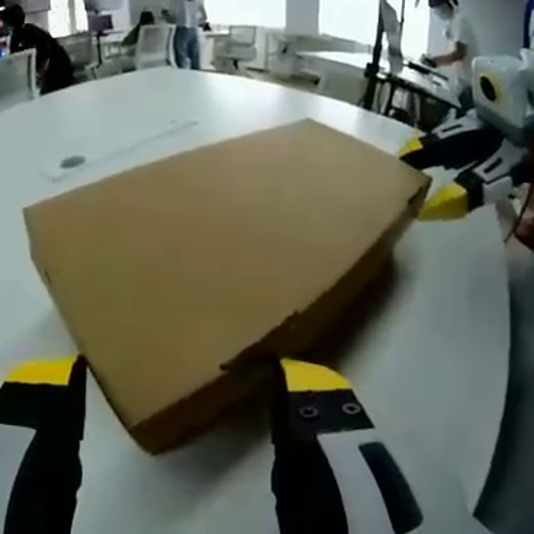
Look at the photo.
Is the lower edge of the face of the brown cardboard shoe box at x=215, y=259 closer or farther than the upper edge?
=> Closer.
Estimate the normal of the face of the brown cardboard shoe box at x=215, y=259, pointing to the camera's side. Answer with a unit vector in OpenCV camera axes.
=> x=0.19, y=-0.69, z=-0.70
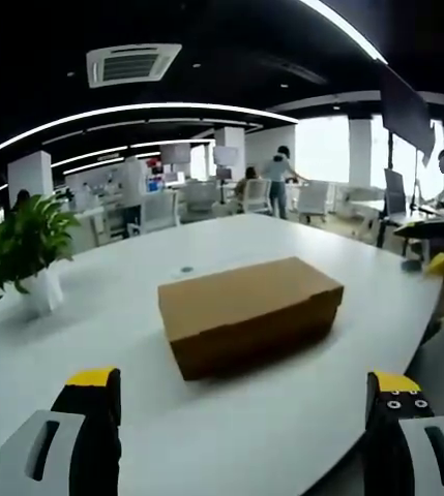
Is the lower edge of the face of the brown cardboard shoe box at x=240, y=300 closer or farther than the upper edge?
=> Closer.
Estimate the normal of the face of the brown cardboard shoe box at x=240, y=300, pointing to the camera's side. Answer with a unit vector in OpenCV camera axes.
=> x=-0.08, y=-0.94, z=-0.34
